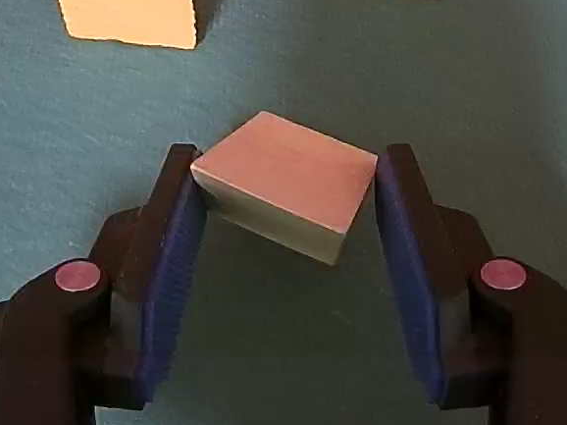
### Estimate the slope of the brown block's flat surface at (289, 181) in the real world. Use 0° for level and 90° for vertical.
22 degrees

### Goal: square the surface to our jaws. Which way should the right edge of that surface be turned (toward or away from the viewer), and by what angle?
turn it 6 degrees toward the viewer

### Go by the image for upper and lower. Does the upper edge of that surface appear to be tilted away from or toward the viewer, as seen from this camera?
away

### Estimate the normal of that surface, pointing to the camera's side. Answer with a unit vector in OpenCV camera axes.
[0.11, -0.73, -0.68]

